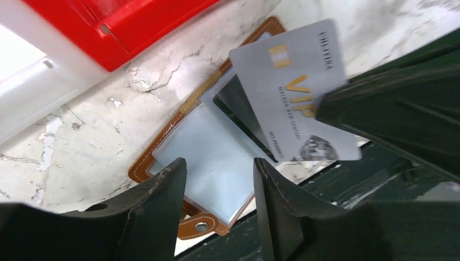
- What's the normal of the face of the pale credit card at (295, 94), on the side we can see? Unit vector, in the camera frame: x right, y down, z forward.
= [-0.37, 0.62, -0.69]
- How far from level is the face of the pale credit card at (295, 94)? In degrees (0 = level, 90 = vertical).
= 46 deg
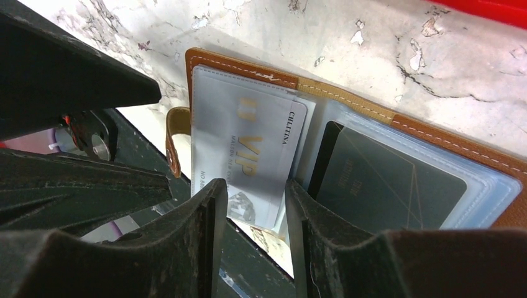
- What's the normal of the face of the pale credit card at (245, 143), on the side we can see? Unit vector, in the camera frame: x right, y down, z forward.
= [-0.28, 0.51, -0.82]
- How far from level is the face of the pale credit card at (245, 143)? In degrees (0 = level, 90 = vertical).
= 19 deg
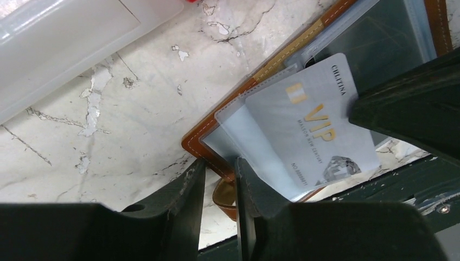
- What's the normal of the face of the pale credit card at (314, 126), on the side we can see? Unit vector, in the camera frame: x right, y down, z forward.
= [-0.10, 0.57, -0.82]
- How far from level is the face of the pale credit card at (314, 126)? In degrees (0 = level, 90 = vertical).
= 18 deg
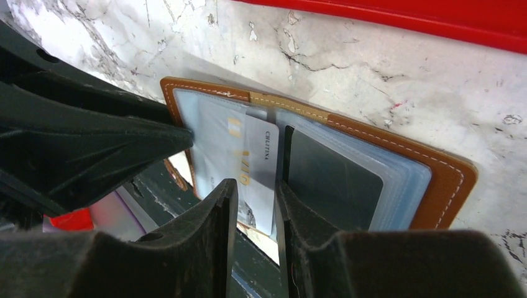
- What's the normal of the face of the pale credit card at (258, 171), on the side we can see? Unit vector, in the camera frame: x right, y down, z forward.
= [-0.60, 0.41, -0.69]
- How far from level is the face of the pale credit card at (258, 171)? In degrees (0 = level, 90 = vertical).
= 4 deg
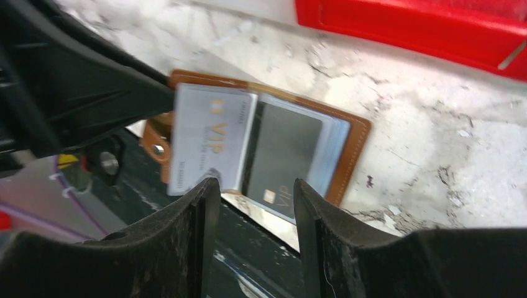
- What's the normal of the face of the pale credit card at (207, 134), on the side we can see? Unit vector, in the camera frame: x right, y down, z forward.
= [0.41, 0.43, -0.80]
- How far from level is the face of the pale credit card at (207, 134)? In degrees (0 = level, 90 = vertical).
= 53 deg
